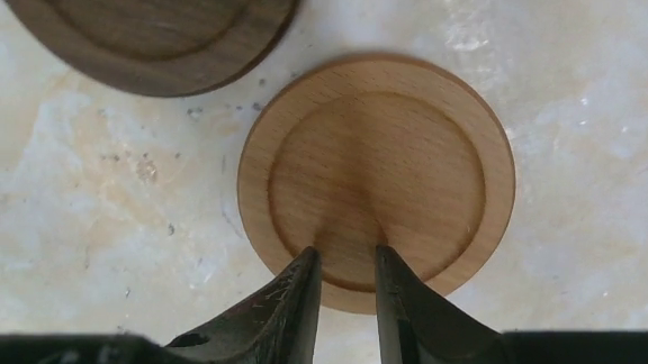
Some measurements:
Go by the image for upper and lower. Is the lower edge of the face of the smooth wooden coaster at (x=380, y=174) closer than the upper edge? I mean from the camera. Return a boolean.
false
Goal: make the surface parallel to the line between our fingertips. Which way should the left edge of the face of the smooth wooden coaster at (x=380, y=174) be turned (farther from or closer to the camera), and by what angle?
turn it 3° closer to the camera
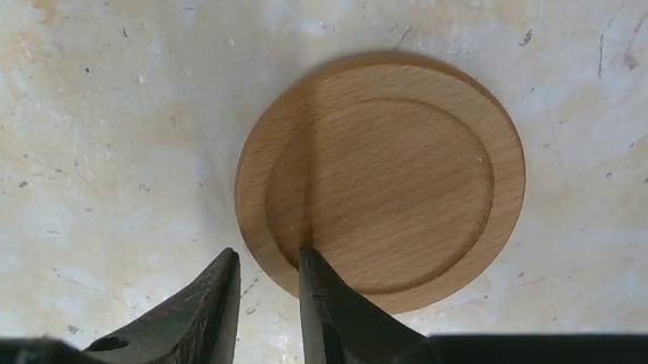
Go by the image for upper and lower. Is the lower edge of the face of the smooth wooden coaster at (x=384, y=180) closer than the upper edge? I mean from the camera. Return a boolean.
false
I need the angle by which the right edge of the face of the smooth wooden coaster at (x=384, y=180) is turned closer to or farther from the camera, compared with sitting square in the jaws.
5° closer to the camera
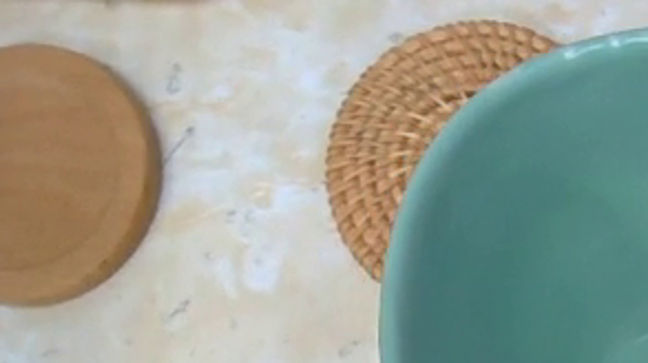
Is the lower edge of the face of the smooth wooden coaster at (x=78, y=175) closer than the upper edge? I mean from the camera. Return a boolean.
true
